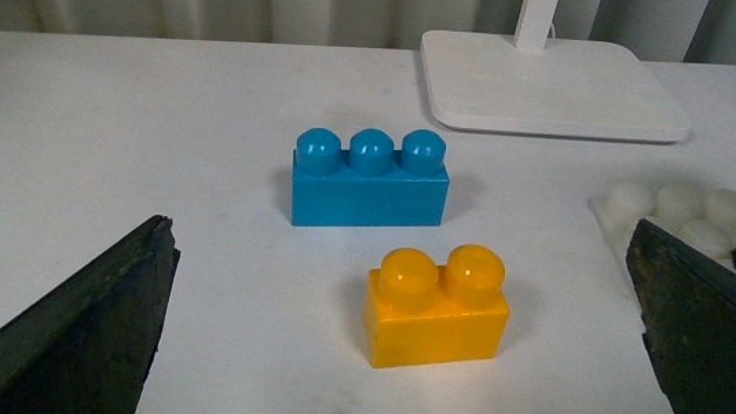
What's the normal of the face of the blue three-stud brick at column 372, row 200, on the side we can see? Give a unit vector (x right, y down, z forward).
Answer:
[0.08, 0.68, -0.73]
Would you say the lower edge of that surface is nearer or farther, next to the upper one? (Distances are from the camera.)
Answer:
Farther
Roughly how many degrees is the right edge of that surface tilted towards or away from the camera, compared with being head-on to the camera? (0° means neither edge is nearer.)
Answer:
7° away
